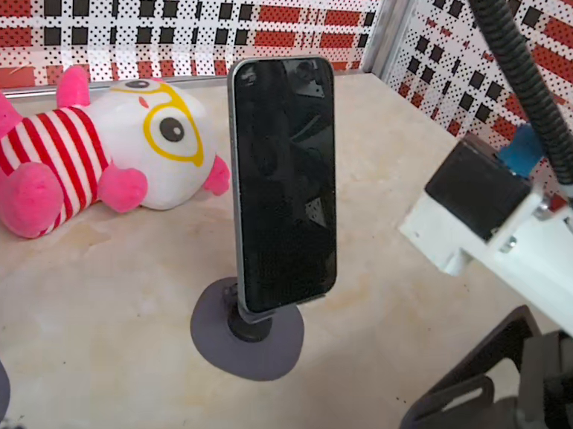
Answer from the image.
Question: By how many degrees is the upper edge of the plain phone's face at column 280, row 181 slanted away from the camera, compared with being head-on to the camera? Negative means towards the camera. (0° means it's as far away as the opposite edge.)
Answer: -10

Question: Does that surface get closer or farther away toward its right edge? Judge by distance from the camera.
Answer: Farther away.

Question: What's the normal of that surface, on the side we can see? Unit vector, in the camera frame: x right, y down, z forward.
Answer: (0.52, 0.21, -0.83)

